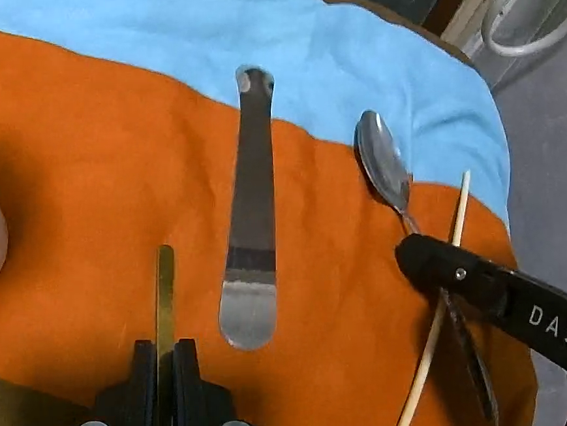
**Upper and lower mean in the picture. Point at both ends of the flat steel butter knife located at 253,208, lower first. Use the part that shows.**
245,350 and 252,66

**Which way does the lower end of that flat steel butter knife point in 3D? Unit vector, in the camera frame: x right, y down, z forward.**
x=0.01, y=0.82, z=-0.57

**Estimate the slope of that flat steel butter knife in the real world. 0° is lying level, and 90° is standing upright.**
0 deg

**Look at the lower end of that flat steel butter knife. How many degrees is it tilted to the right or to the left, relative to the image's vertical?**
1 deg left

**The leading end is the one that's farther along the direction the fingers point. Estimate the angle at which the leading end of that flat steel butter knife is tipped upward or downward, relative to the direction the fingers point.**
47 deg up

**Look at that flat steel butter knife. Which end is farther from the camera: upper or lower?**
upper

